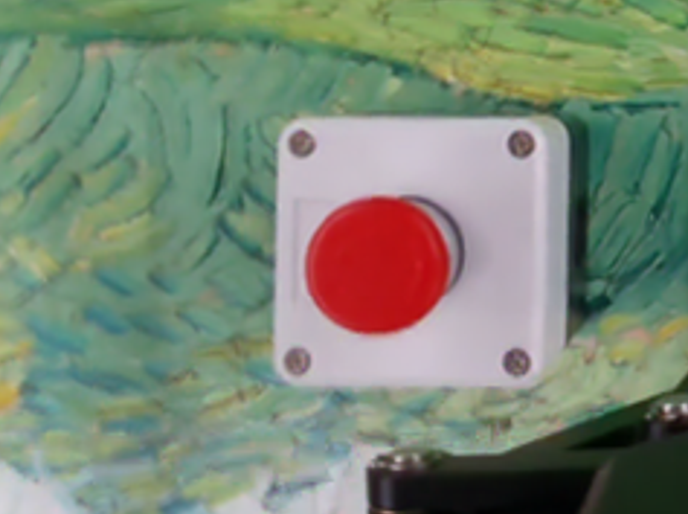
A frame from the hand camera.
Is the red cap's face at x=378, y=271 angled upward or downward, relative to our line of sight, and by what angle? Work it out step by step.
Normal (right, down, forward): [-0.25, 0.09, -0.96]
Result: Downward by 6 degrees.

